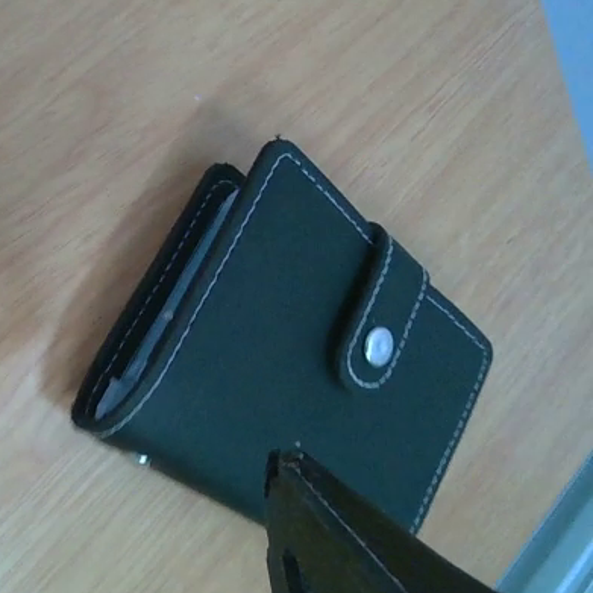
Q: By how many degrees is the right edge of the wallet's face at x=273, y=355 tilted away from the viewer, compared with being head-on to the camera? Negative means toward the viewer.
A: 41
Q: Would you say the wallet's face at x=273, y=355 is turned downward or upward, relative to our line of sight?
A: downward
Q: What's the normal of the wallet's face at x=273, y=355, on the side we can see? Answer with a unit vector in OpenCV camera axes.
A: (0.66, 0.20, -0.73)
